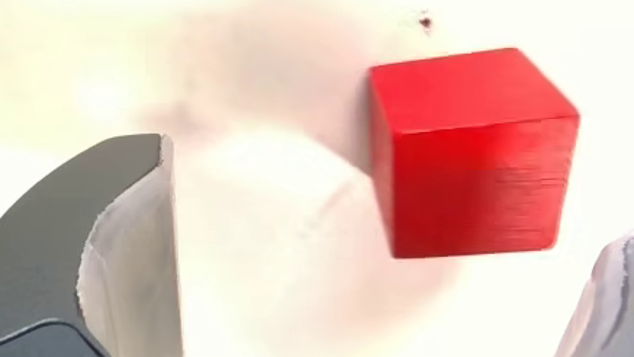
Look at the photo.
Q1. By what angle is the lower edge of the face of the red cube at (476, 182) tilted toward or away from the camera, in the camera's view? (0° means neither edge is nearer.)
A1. away by 34 degrees

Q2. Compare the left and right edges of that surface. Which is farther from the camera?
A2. right

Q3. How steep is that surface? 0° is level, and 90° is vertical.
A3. 0 degrees

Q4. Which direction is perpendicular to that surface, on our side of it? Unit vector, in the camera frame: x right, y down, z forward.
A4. (0.07, 0.53, -0.84)

